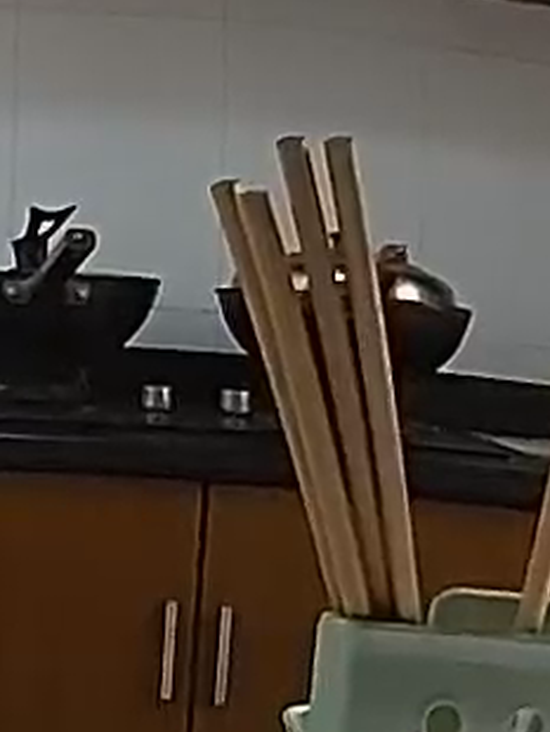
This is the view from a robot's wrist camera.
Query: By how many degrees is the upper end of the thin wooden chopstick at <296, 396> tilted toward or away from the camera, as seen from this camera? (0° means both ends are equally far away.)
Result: toward the camera by 23°
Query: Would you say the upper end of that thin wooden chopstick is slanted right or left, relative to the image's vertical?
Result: left
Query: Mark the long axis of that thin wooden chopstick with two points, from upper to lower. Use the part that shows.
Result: <232, 180> and <353, 615>
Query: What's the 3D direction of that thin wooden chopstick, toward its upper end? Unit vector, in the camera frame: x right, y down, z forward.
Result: x=-0.24, y=-0.90, z=-0.36
